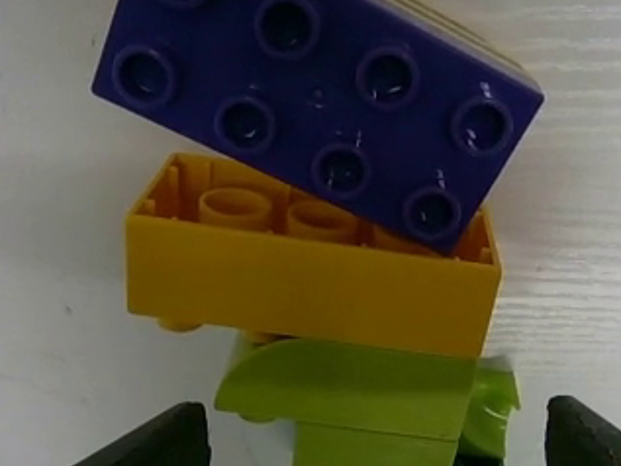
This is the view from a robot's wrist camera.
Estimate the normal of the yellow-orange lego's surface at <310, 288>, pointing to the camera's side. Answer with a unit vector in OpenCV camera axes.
[-0.06, 0.41, -0.91]

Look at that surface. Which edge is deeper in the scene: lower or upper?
the lower edge

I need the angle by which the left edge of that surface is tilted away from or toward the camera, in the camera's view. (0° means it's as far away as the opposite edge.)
away from the camera by 4°

